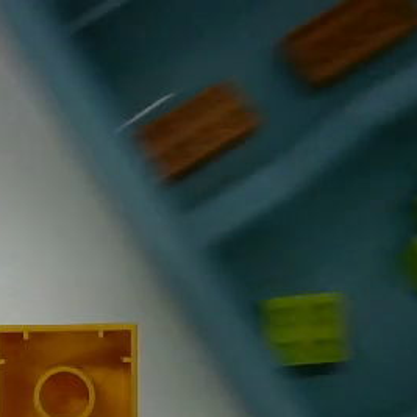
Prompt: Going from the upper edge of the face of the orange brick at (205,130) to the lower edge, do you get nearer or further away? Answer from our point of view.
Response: nearer

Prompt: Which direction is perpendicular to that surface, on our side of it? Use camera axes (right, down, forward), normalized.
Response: x=0.12, y=-0.40, z=-0.91

